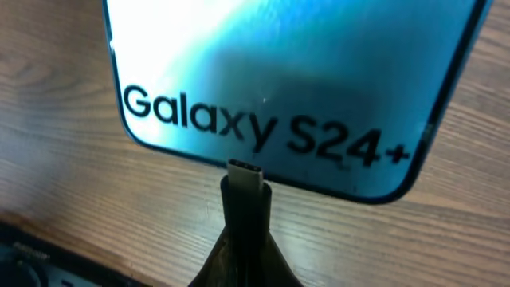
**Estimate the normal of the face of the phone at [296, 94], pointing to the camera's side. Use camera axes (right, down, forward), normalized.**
[-0.29, 0.37, -0.88]

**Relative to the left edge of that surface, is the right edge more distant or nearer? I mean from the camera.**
nearer

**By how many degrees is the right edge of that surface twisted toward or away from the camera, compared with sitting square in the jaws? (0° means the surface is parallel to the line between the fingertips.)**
toward by 17°

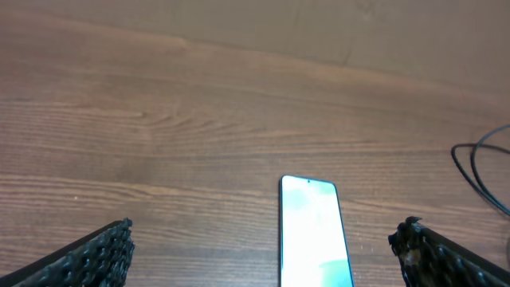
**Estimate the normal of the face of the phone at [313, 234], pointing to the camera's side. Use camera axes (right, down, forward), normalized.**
[0.18, -0.68, -0.71]

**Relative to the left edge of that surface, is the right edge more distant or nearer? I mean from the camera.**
more distant

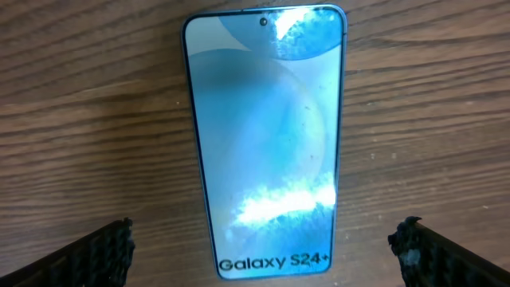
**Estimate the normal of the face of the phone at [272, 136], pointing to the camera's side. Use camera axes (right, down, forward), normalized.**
[0.04, 0.35, -0.94]

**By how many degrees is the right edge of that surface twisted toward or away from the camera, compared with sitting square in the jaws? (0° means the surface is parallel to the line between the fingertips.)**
away by 2°

